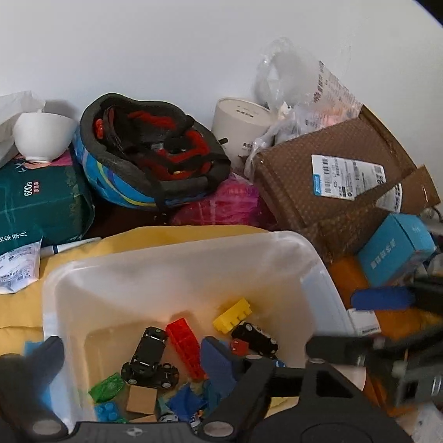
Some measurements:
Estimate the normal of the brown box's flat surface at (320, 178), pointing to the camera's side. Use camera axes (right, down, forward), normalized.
[-0.14, -0.46, -0.88]

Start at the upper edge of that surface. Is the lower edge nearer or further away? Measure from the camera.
Nearer.

